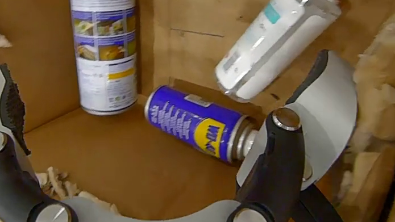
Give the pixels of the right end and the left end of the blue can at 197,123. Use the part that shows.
250,149 and 147,99
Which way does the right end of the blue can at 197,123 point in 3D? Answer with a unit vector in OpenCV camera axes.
[0.81, 0.35, -0.46]
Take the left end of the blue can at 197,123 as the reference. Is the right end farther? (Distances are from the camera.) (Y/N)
N
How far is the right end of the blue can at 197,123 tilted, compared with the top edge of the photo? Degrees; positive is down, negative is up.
26
